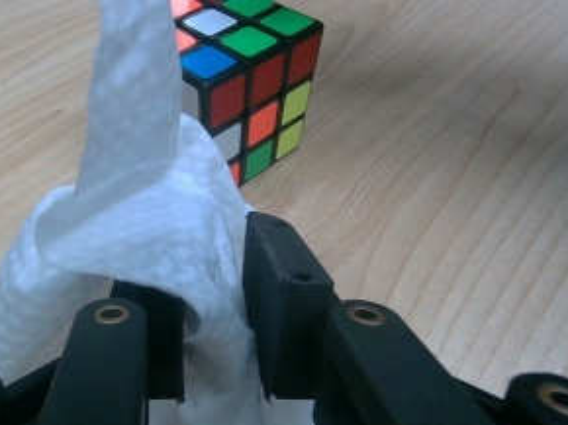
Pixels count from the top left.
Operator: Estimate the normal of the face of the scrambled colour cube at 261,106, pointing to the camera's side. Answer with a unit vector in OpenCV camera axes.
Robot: (0.74, 0.56, -0.38)
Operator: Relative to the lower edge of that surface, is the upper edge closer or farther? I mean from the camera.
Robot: Closer.
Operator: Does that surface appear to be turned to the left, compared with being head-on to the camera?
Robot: Nope.
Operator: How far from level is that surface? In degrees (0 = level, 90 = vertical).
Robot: 89 deg.
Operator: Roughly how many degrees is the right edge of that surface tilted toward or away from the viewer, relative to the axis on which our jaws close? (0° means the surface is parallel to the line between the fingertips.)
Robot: Away by 38 deg.
